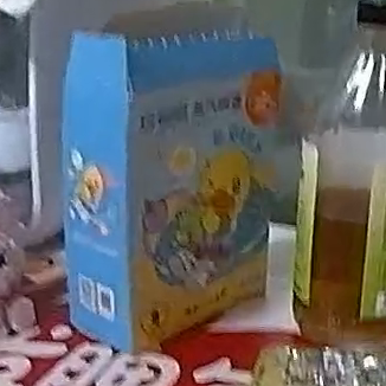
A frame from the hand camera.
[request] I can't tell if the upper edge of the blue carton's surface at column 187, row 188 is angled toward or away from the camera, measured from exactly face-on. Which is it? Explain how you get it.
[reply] Normal (right, down, forward): x=0.71, y=0.20, z=-0.68
Result: toward
